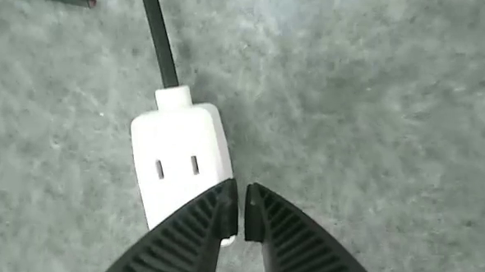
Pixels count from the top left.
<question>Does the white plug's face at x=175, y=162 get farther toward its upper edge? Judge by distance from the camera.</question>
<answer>no</answer>
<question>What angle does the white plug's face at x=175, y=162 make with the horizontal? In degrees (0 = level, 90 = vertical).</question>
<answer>3°</answer>
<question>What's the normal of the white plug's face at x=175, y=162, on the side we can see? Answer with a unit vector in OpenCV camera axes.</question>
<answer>(-0.06, 0.14, -0.99)</answer>
